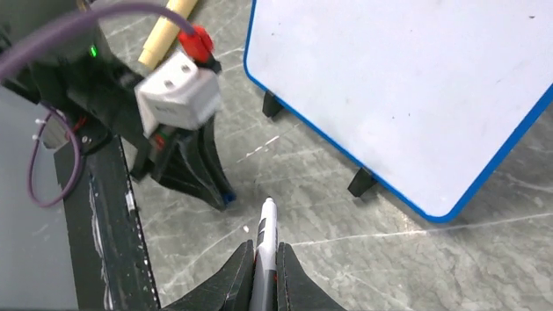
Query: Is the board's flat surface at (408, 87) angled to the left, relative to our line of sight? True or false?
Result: true
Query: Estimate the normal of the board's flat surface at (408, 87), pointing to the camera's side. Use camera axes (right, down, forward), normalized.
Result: x=-0.75, y=0.23, z=-0.62
